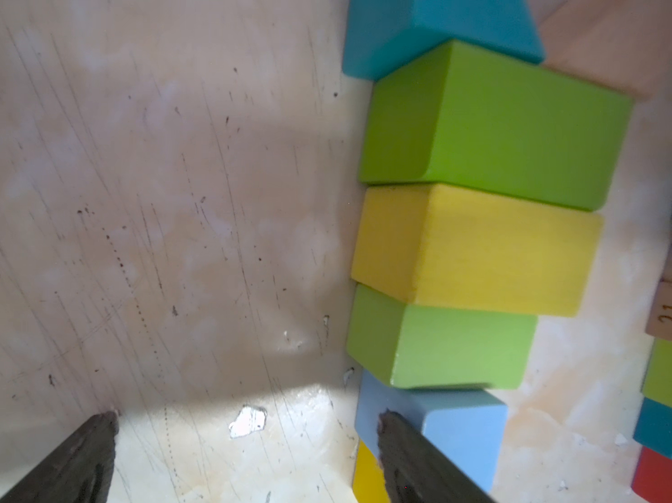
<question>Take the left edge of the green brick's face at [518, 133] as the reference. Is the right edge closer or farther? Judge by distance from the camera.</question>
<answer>farther</answer>
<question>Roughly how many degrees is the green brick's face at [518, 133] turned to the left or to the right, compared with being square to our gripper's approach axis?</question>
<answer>13° right</answer>
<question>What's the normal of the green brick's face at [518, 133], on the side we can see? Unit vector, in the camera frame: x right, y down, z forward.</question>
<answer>(0.49, 0.14, -0.86)</answer>
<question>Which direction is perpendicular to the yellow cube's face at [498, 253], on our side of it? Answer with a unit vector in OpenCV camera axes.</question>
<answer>(0.49, 0.15, -0.86)</answer>
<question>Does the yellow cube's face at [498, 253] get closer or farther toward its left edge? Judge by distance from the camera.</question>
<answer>closer</answer>
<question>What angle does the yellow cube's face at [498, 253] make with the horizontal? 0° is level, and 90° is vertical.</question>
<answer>1°</answer>
